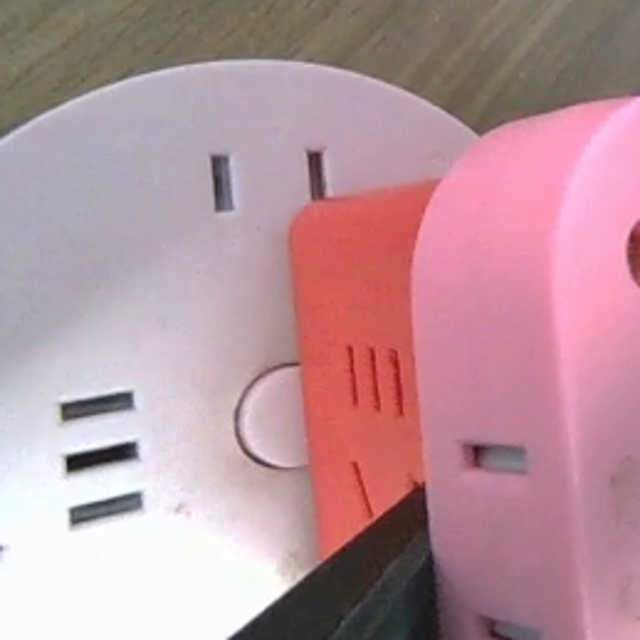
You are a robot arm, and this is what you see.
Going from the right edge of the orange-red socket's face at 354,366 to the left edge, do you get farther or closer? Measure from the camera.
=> farther
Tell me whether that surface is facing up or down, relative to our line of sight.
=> down
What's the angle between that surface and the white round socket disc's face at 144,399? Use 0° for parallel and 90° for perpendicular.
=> 86°
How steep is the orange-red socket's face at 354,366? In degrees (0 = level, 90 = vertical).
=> 86°
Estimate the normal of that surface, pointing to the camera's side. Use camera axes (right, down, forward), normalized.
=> [-0.92, 0.11, -0.38]
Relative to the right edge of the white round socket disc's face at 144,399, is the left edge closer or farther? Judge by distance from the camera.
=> closer
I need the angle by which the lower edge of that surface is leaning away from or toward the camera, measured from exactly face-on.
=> away from the camera by 6°
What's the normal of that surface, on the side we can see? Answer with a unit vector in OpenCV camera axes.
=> [0.32, 0.04, -0.95]
